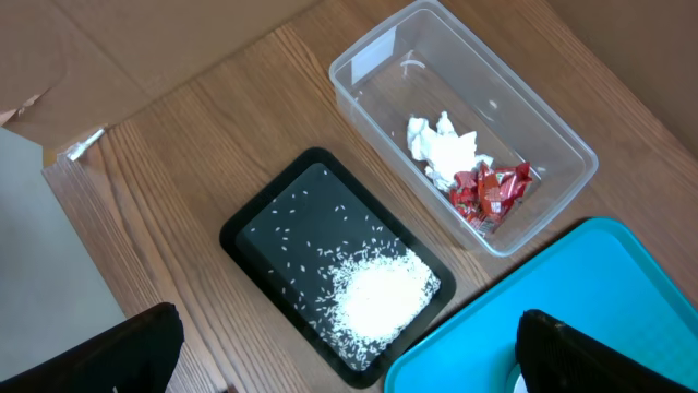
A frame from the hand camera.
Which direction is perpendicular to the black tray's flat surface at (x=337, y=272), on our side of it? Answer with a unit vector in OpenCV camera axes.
[0.02, -0.22, -0.98]
